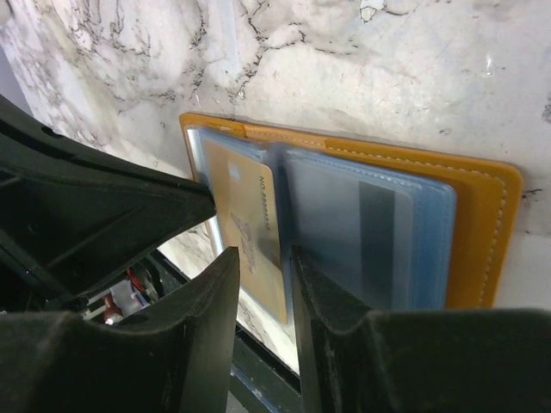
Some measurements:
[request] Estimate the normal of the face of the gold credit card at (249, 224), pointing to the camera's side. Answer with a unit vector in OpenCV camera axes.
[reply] x=-0.76, y=0.37, z=-0.54
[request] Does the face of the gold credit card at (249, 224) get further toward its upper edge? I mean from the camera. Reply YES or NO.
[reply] NO
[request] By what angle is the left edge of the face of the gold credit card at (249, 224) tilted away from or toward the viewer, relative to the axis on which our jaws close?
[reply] Away by 49°
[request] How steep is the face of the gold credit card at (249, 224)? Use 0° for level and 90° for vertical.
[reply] 5°
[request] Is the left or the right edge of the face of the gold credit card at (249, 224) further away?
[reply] Left
